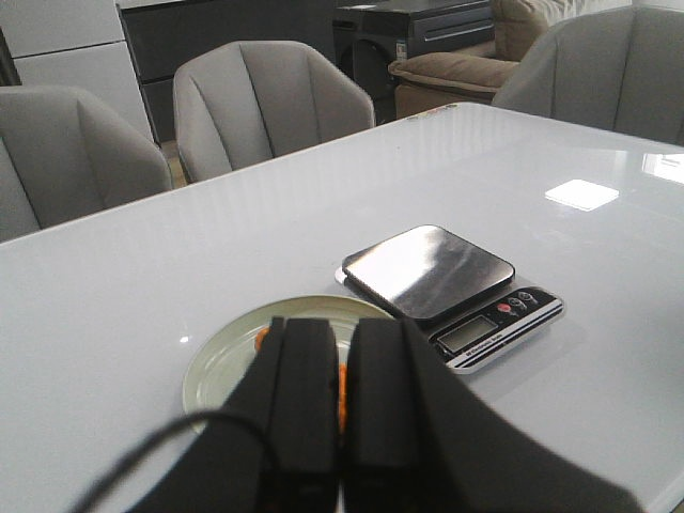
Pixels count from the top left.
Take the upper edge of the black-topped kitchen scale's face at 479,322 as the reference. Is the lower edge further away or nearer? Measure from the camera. Nearer.
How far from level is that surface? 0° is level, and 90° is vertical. 7°.
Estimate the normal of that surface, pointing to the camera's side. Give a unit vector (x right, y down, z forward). x=-0.04, y=-0.80, z=-0.60
